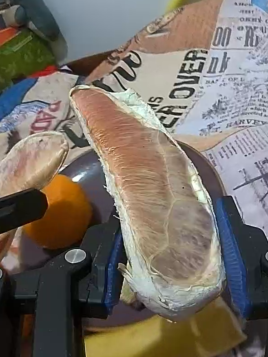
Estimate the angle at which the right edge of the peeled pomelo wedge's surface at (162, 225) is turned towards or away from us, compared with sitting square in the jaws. Away from us by 15°
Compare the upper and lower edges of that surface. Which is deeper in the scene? The upper edge
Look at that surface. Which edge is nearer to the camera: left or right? The left edge
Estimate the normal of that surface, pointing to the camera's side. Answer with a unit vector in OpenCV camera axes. (0.14, -0.48, -0.86)
